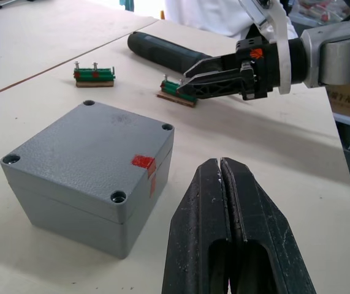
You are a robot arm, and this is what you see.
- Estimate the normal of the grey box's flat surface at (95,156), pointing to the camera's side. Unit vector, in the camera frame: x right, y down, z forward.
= (0.12, -0.76, -0.64)
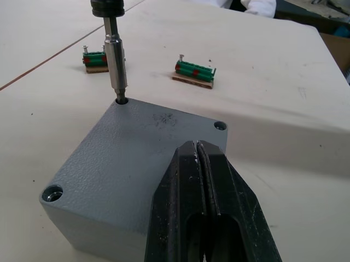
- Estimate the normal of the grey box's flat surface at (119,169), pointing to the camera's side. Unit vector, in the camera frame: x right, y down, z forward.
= (0.12, -0.70, -0.70)
